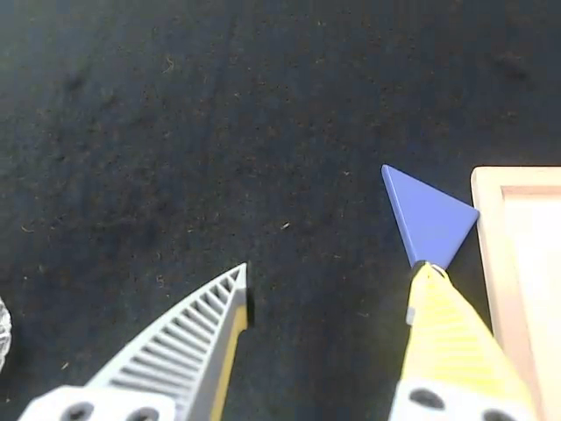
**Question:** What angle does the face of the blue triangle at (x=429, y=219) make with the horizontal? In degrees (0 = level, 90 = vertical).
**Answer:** 0°

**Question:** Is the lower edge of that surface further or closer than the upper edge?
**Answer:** Closer

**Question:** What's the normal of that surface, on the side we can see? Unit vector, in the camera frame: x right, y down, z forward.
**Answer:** [-0.14, -0.49, -0.86]

